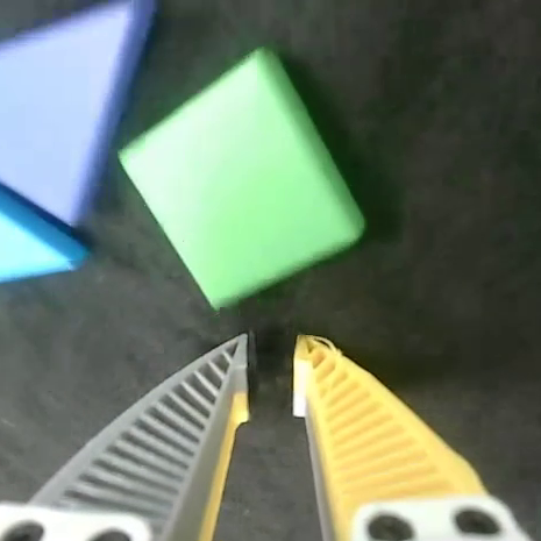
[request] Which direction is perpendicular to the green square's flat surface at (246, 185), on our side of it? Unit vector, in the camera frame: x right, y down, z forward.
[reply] x=-0.30, y=0.37, z=-0.88
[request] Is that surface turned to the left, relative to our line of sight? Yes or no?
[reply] Yes.
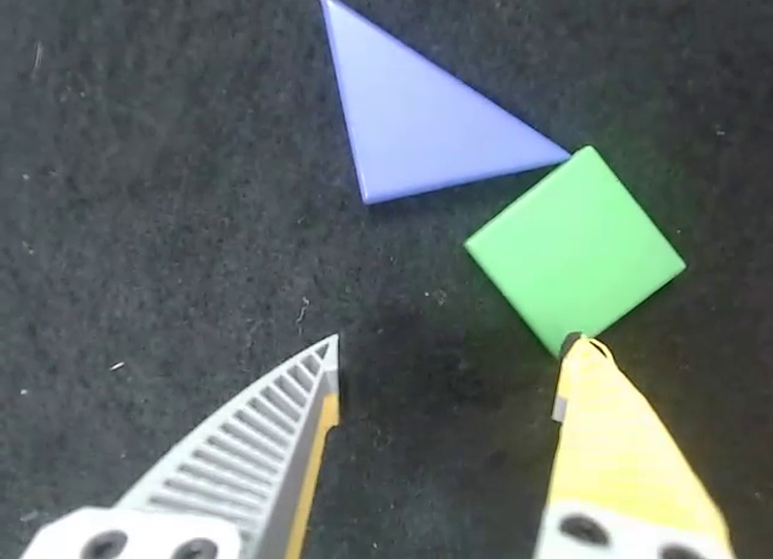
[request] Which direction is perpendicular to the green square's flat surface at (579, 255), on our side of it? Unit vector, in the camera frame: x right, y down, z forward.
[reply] x=-0.02, y=0.12, z=-0.99
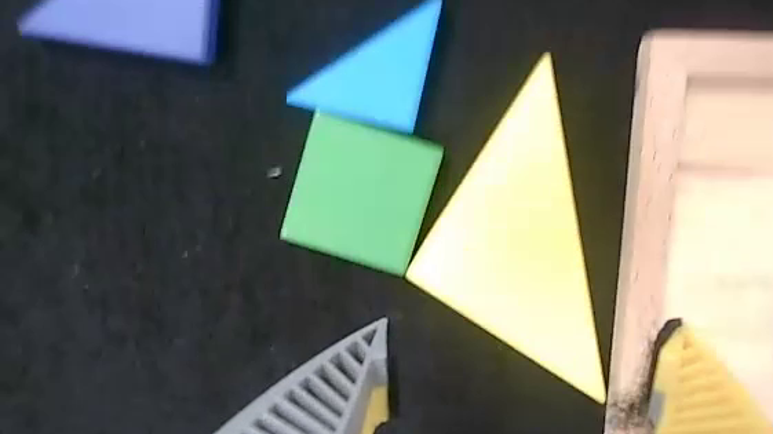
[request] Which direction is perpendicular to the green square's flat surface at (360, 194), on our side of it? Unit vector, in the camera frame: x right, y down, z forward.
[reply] x=-0.05, y=0.15, z=-0.99
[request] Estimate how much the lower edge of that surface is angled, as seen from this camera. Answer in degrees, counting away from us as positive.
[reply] 6
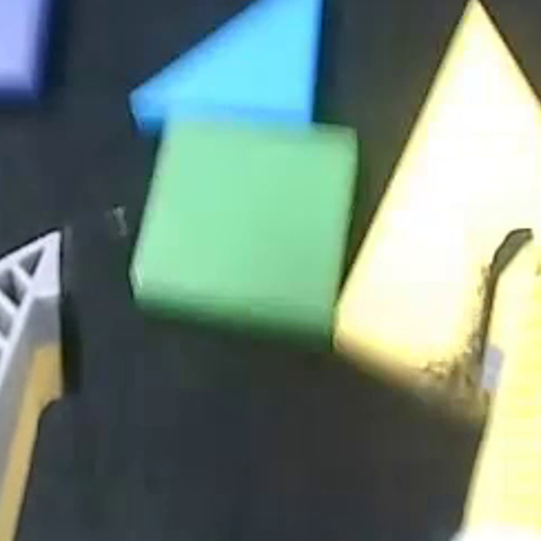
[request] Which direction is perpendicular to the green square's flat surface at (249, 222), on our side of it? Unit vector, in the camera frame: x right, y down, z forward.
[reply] x=-0.02, y=-0.30, z=-0.95
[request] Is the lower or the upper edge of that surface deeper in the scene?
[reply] Upper.
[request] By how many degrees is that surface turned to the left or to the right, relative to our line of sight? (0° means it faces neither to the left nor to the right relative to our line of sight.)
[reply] 3 degrees left.
